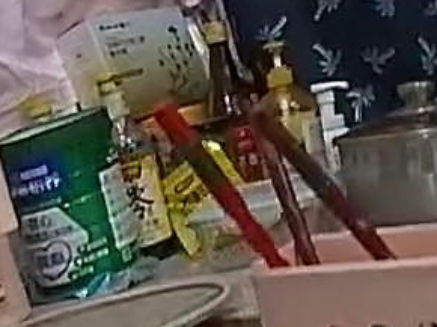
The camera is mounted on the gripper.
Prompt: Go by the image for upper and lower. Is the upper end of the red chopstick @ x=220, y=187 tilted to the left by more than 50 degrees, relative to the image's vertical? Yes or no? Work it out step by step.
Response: Ends: upper x=159, y=104; lower x=281, y=270
Result: no

